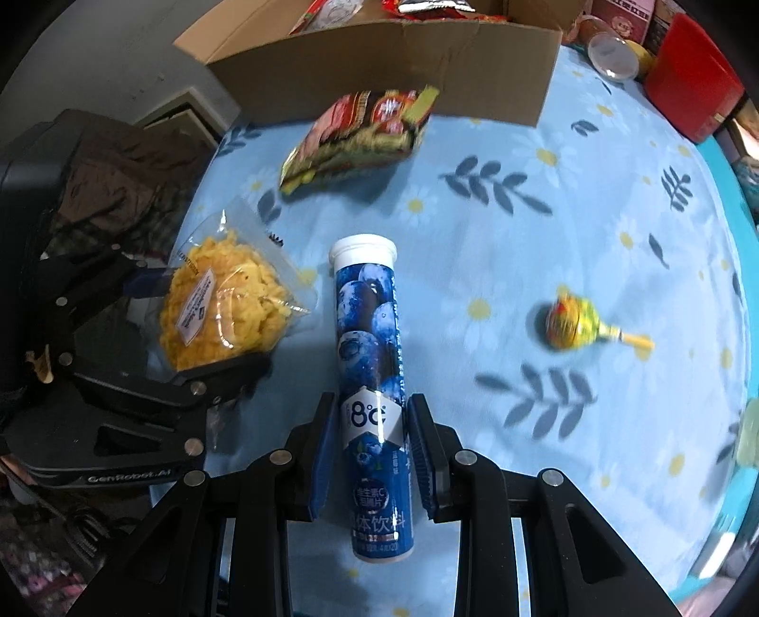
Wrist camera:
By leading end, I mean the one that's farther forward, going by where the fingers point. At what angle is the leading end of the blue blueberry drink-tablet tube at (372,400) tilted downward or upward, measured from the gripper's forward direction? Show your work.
Ends: upper (360,234); lower (385,562)
Axis, lower to upper (right, down, forward): [-0.08, -0.95, 0.31]
Fingers: [-0.02, -0.21, 0.98]
Result: 60° upward.
